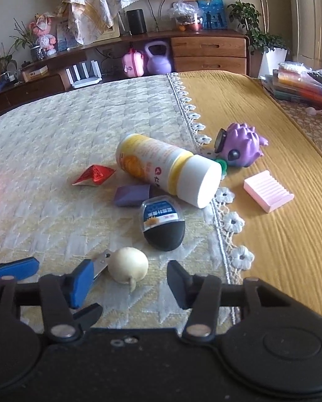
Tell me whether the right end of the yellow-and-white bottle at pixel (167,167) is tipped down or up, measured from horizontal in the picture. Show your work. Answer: Ends: right (215,193); left (118,144)
Result: down
